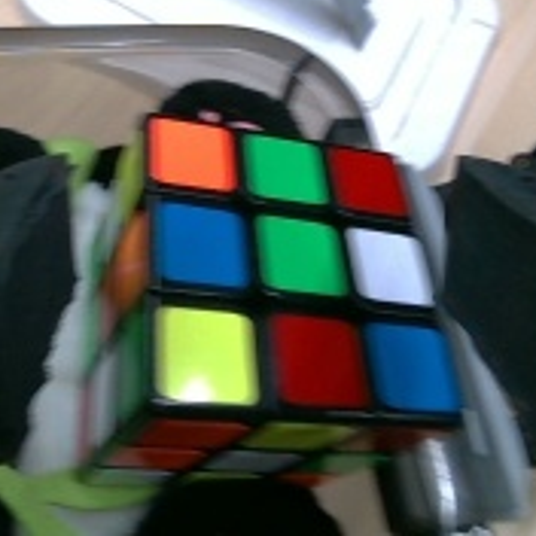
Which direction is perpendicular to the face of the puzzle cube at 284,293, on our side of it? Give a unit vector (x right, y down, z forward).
x=0.39, y=-0.47, z=-0.79

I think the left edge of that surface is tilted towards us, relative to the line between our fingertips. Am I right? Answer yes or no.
Yes

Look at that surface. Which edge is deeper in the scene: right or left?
The right edge

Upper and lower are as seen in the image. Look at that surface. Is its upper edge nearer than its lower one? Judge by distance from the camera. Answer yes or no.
No

